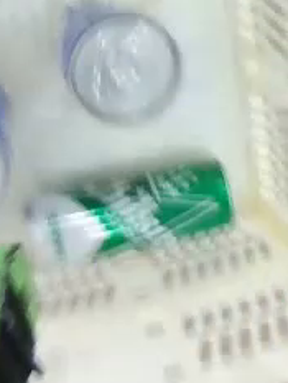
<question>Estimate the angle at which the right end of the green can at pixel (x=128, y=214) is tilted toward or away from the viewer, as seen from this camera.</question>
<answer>away by 7 degrees</answer>
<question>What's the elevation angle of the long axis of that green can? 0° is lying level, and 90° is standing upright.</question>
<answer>0 degrees</answer>
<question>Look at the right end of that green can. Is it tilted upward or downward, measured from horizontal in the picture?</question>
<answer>up</answer>
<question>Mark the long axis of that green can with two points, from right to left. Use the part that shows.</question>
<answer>(x=229, y=191) and (x=26, y=235)</answer>
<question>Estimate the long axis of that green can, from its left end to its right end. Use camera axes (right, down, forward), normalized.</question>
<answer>(0.97, -0.21, 0.15)</answer>
